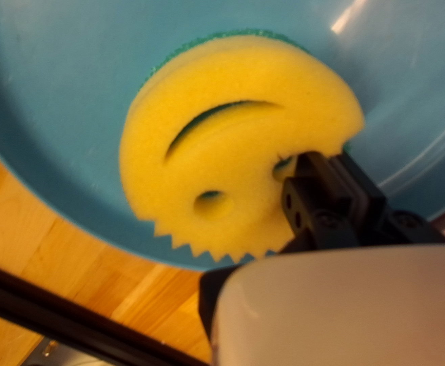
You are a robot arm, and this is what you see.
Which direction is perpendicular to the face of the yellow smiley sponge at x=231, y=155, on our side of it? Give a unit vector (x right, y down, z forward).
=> [0.12, 0.57, -0.82]
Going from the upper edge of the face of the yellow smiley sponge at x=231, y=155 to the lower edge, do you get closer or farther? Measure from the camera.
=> farther
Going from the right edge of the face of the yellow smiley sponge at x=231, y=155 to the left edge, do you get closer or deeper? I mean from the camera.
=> closer
